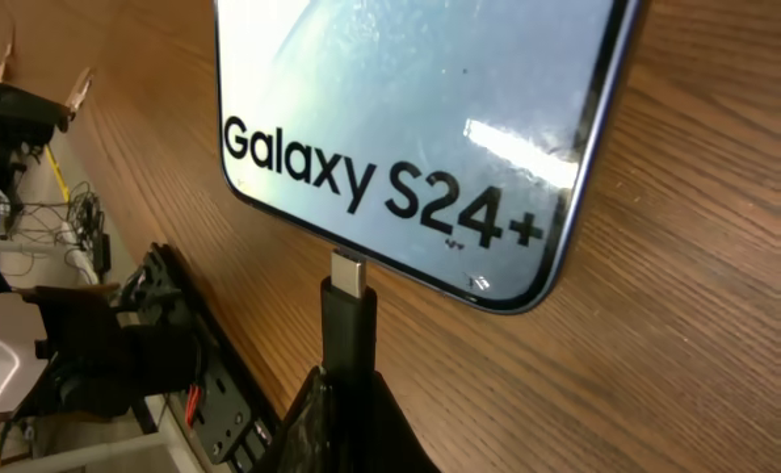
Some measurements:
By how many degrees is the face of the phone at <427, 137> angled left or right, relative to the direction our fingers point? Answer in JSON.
{"direction": "left", "degrees": 38}
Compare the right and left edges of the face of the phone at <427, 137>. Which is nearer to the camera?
the right edge
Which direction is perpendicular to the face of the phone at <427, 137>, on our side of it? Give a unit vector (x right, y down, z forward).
(-0.56, 0.22, -0.80)
